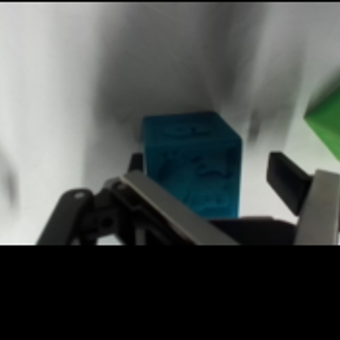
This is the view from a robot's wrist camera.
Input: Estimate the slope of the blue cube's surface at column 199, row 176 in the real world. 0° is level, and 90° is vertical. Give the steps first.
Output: Normal (right, down, forward): [0.09, 0.32, -0.94]
Up: [0.10, 0.47, -0.88]
Result: 9°
